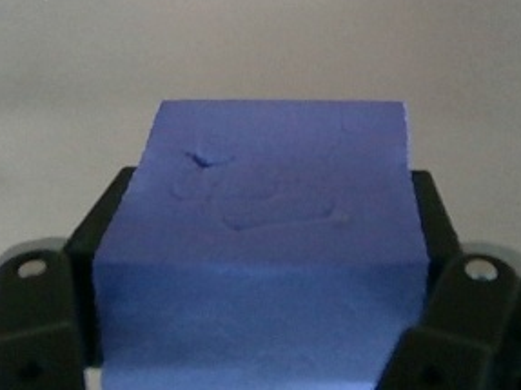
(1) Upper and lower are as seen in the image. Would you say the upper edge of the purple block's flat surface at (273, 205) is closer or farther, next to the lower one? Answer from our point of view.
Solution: Farther
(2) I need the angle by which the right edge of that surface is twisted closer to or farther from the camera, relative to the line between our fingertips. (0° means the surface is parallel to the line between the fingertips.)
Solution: Farther by 3°
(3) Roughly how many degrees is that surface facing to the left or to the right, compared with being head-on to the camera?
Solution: 0°
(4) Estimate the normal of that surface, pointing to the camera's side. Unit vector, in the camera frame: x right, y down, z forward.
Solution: x=-0.01, y=-0.81, z=-0.59
